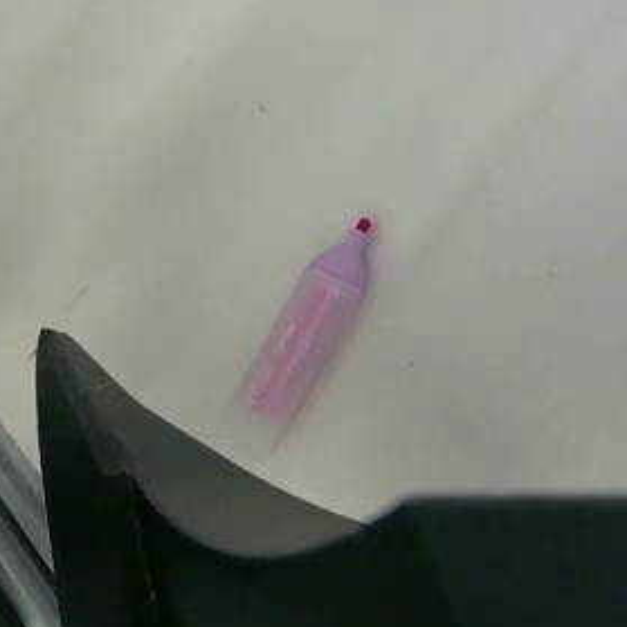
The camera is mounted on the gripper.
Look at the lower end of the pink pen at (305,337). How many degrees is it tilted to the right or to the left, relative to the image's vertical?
to the left by 29 deg
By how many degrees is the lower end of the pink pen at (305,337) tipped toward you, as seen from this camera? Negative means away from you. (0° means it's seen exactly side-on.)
-2
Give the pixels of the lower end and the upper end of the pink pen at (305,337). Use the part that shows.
(241,451) and (369,219)
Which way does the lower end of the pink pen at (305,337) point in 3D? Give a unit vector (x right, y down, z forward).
(-0.46, 0.89, 0.00)
